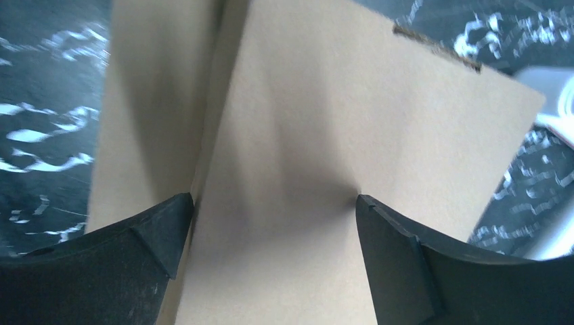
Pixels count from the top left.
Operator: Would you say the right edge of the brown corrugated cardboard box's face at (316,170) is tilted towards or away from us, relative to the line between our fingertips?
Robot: Away
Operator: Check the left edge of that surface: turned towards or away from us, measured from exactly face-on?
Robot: Towards
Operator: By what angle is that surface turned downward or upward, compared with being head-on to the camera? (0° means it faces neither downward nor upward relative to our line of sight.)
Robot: 24° down
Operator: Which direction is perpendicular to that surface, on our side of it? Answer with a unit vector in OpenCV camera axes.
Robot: (0.30, 0.36, -0.89)
